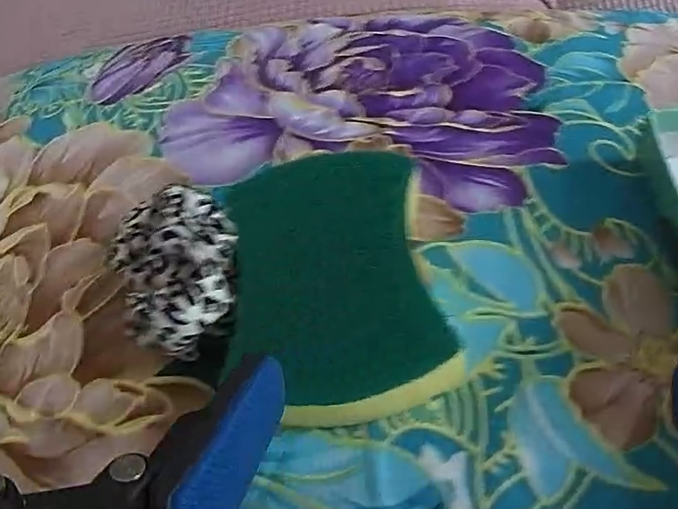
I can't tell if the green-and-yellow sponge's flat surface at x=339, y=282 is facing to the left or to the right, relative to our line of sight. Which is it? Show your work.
Normal (right, down, forward): (-0.18, -0.54, -0.83)
Result: Left.
